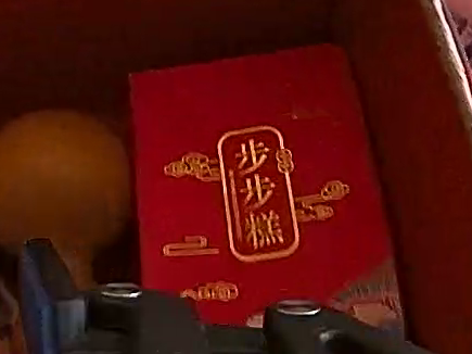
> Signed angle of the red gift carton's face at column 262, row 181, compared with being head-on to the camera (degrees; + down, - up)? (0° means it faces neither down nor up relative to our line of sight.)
-28
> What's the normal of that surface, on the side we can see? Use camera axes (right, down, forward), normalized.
(-0.01, -0.47, -0.88)
